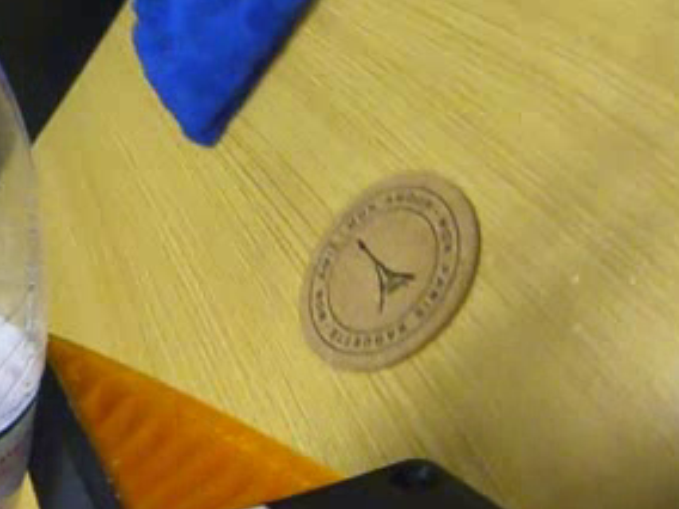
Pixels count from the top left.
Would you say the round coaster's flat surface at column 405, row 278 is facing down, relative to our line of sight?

nope

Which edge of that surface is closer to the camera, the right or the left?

right

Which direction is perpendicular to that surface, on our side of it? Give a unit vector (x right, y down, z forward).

[-0.65, -0.23, -0.72]

